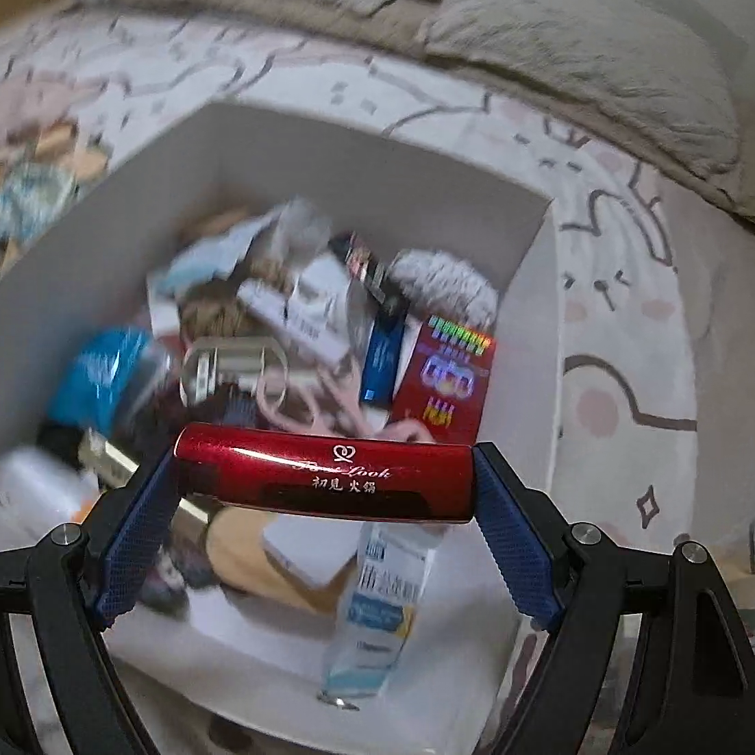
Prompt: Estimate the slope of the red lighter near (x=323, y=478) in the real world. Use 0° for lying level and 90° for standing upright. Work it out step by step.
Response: Ends: left (x=170, y=454); right (x=477, y=489)
Axis, right to left (right, down, forward): [-0.99, -0.10, -0.09]
Up: [0.19, -0.46, -0.87]
Result: 4°

